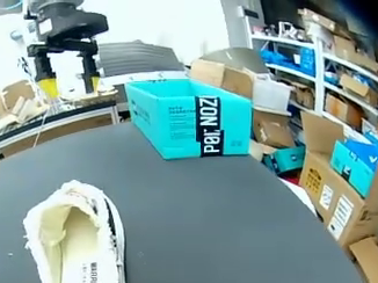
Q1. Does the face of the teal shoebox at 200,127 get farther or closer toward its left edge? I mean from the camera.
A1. Closer.

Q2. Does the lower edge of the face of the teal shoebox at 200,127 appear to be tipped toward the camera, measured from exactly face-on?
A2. No.

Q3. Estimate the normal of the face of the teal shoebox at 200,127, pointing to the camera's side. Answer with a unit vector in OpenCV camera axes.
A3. x=0.37, y=0.34, z=-0.86

